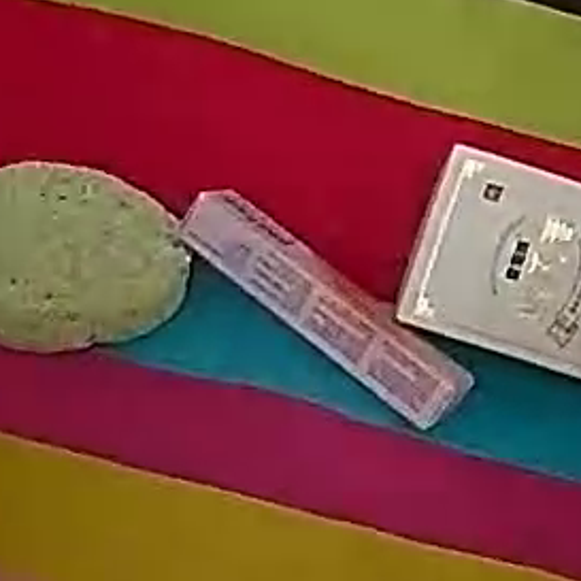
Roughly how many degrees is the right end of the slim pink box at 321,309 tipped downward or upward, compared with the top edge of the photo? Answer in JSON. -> {"direction": "down", "degrees": 39}
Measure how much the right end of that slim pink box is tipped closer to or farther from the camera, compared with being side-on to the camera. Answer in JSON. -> {"direction": "closer", "degrees": 16}
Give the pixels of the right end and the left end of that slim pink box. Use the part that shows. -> 451,414 and 191,204
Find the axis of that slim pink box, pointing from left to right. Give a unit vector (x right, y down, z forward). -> x=0.74, y=0.60, z=-0.30
